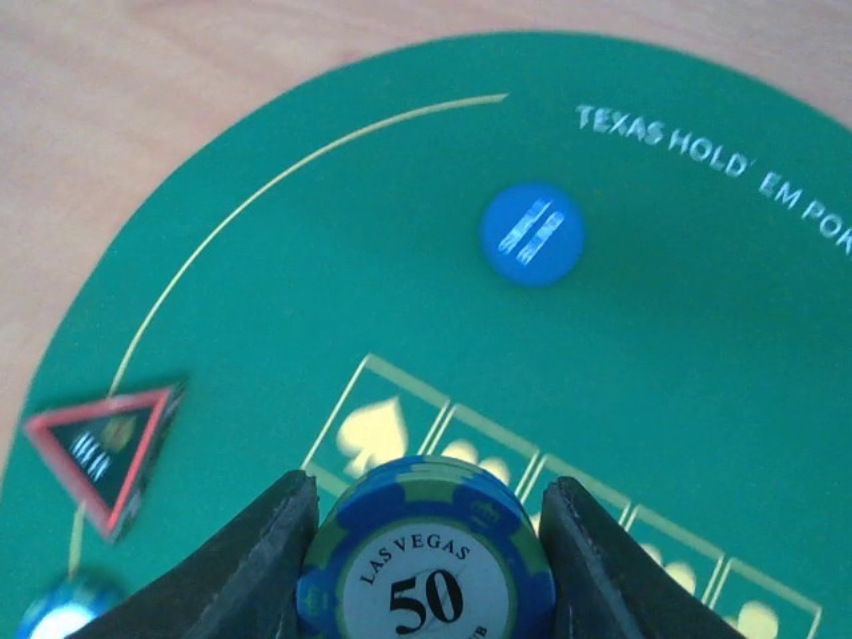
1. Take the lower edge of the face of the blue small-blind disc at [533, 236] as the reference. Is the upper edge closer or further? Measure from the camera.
further
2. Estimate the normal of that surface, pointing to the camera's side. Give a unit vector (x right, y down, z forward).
(0.00, -0.15, -0.99)
